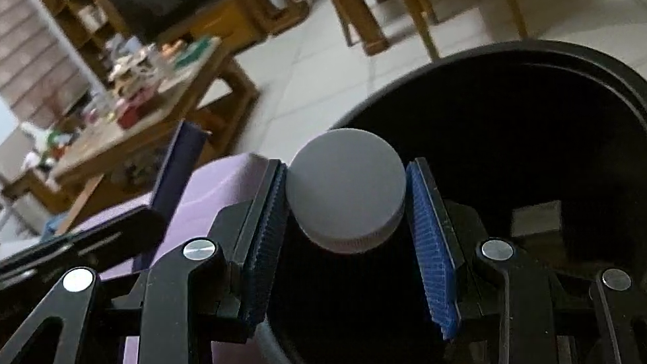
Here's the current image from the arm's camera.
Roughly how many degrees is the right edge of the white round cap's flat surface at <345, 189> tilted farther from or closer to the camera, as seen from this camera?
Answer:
4 degrees closer.
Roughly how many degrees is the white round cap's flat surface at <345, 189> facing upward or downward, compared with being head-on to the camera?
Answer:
17 degrees up.
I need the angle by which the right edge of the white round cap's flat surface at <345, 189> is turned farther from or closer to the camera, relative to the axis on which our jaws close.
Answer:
5 degrees closer.
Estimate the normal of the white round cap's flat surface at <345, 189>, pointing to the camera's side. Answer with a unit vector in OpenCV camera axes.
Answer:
x=-0.12, y=-0.30, z=-0.95
